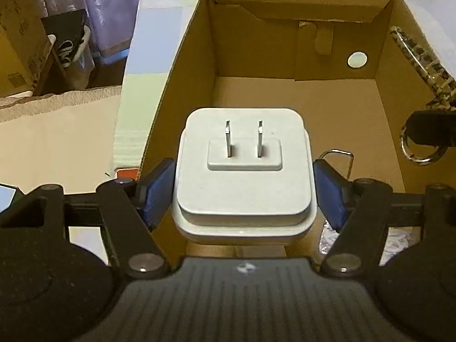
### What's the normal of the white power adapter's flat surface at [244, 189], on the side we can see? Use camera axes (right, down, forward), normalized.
x=-0.02, y=-0.54, z=-0.84

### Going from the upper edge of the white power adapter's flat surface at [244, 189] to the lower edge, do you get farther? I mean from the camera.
no

